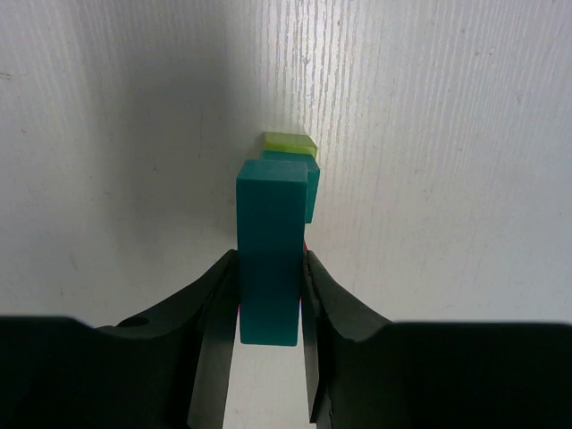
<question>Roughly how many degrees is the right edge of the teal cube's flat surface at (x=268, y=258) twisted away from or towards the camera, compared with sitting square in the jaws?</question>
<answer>0 degrees.</answer>
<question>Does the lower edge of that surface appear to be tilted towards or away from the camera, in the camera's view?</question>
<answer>Away from the camera.</answer>
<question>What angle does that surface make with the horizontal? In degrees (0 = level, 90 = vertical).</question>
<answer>6 degrees.</answer>
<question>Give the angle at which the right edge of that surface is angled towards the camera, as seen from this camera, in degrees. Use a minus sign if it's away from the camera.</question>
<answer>3</answer>
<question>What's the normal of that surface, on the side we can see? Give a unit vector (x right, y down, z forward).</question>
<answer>[0.00, 0.37, -0.93]</answer>
